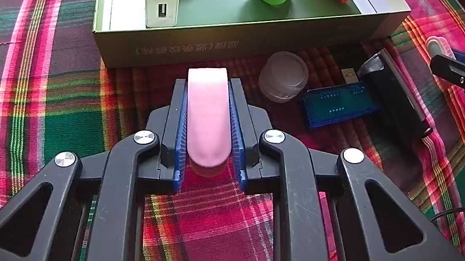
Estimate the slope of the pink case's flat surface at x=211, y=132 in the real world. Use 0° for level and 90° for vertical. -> 8 degrees.
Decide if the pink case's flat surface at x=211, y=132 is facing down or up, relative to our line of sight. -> Up.
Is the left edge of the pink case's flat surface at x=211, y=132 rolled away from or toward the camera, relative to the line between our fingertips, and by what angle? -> Toward the camera by 5 degrees.
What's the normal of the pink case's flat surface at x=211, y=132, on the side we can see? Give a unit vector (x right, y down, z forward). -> [0.20, -0.15, -0.97]
